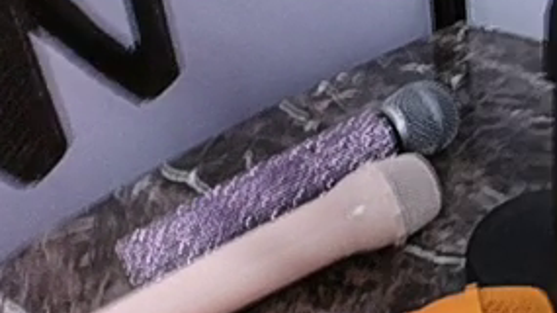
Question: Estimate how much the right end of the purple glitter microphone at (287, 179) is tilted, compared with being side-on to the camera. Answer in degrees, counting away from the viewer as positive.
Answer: 18

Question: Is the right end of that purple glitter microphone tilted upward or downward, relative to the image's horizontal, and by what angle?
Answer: up by 28°

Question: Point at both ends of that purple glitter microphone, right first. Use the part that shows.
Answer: (451, 95) and (126, 272)

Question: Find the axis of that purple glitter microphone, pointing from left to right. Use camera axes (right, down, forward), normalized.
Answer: [0.86, -0.42, 0.29]

